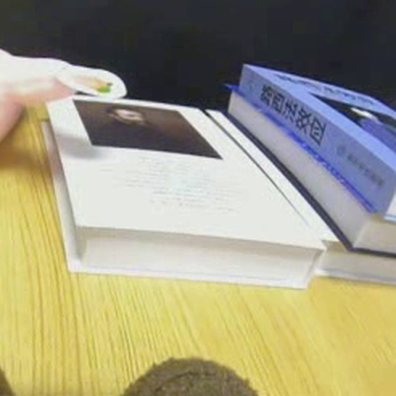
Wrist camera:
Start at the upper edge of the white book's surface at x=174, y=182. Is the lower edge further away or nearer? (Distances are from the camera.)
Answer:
Nearer.
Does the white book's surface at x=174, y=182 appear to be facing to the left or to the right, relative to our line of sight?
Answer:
To the right.
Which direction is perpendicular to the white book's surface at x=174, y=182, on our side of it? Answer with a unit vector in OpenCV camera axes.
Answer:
[0.27, -0.85, -0.46]
